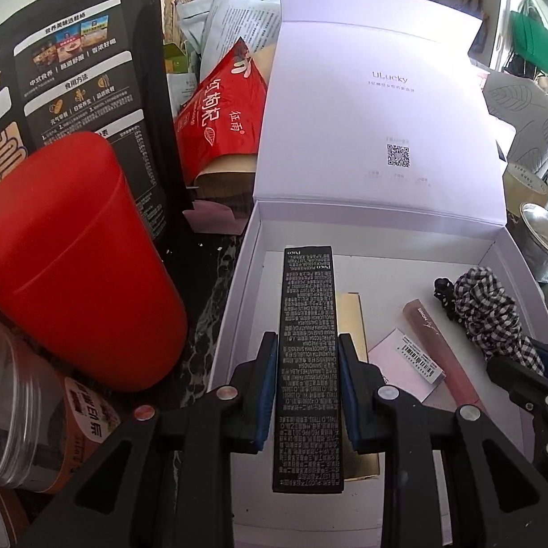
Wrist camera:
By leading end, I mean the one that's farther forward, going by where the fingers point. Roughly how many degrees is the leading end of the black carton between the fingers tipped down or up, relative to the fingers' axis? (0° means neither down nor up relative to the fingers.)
40 deg up.
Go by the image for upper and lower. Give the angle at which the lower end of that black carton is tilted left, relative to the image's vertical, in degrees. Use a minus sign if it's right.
0
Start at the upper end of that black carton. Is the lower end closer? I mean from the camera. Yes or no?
Yes.
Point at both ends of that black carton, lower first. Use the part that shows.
[307, 494] and [307, 246]
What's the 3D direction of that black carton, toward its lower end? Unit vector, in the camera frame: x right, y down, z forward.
(-0.06, 0.83, -0.55)
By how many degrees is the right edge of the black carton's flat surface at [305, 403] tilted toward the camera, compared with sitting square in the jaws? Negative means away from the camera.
2
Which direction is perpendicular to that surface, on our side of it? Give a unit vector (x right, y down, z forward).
(-0.11, -0.54, -0.83)
